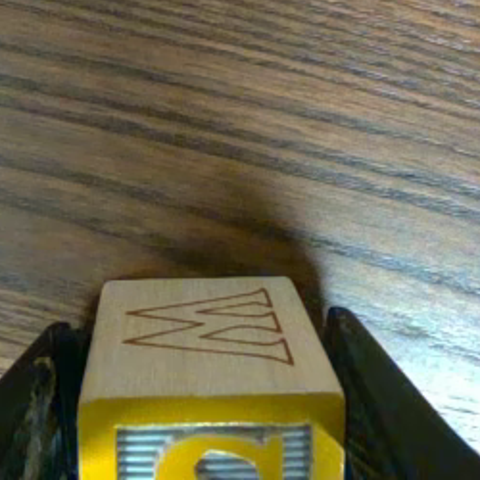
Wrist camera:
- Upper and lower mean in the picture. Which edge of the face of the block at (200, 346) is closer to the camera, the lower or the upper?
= the lower edge
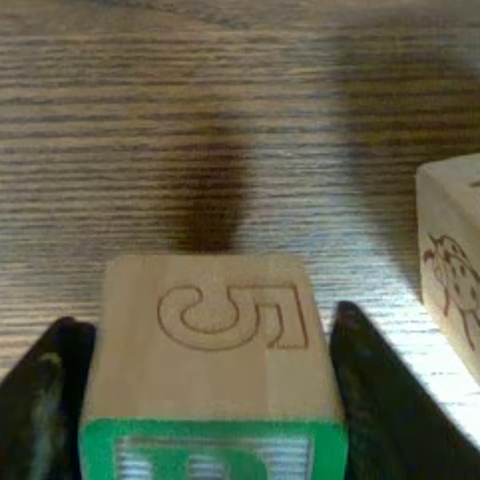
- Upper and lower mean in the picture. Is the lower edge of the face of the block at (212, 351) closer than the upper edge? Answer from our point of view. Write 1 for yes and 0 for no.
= 1
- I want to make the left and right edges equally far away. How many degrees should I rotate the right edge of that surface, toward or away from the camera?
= 0°
